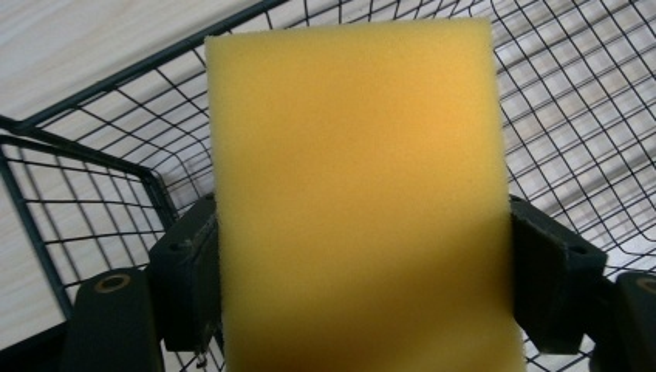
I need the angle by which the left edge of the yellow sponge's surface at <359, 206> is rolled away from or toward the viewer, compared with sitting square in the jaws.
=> 2° toward the viewer
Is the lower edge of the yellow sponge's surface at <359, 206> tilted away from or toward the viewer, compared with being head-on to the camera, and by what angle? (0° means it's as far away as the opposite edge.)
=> 5° away from the viewer
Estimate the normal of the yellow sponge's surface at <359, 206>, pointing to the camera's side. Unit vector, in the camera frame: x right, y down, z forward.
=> (0.04, 0.02, -1.00)
